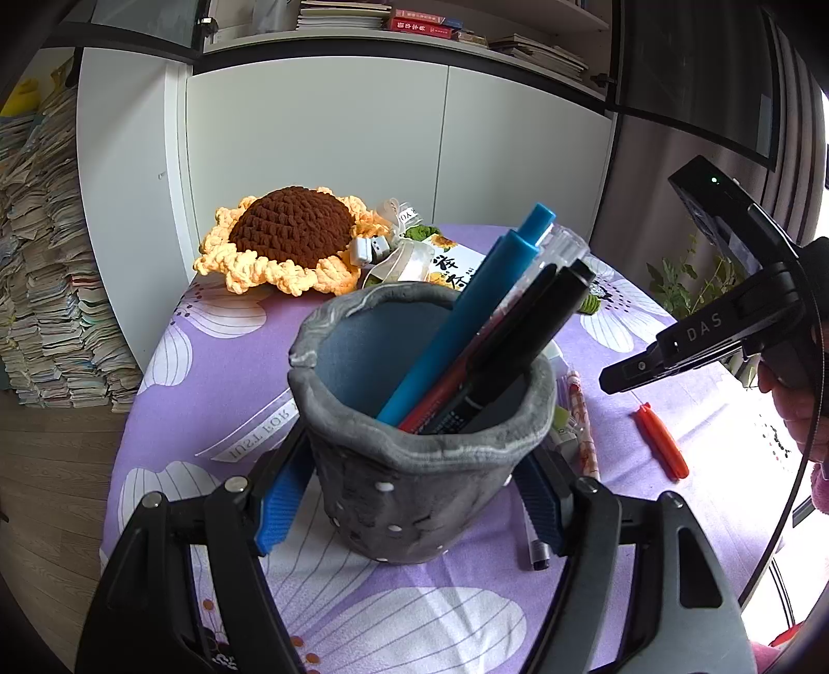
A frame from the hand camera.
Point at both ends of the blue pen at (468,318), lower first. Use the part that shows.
(386,426) and (547,208)
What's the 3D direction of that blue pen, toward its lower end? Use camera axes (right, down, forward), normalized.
(-0.54, 0.77, 0.32)
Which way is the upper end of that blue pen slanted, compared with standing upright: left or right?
Right.
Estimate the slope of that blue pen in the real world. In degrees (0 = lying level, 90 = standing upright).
59 degrees.
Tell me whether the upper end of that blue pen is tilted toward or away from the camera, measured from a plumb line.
Away.
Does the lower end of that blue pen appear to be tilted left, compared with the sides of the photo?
Yes.
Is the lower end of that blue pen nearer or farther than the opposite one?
Farther.
